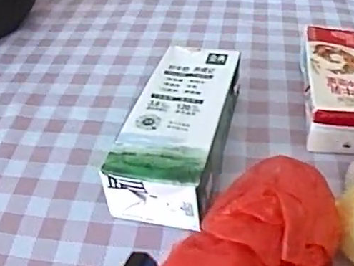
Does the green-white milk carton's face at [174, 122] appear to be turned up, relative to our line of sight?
yep
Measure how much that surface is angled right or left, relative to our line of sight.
5° left
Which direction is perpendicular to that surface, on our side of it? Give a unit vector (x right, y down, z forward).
[-0.05, -0.77, -0.64]
